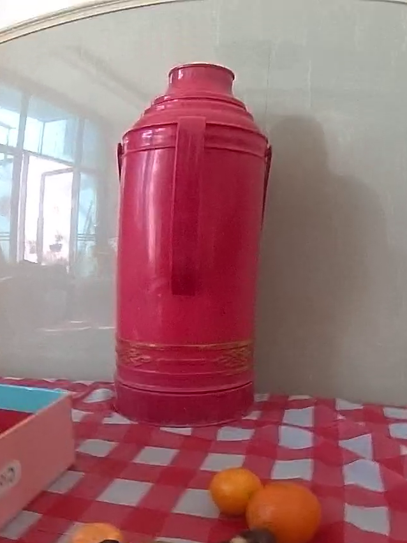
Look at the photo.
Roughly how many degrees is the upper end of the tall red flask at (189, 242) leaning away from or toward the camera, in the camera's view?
2 degrees toward
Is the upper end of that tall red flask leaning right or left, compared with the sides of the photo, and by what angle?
3 degrees right
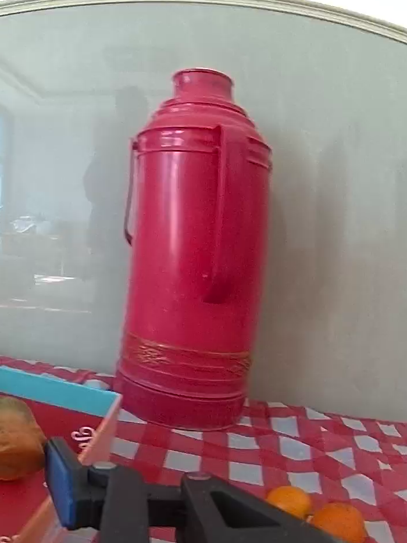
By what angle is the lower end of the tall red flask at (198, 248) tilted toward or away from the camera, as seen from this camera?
4 degrees away
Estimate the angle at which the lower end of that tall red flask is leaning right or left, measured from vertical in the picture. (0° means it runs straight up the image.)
5 degrees left
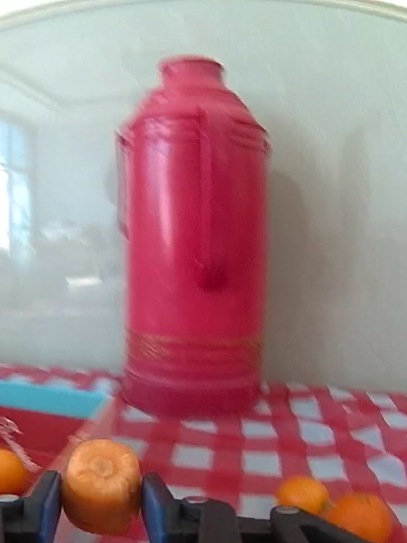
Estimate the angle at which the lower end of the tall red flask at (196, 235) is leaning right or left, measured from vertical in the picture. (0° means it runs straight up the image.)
1 degree right
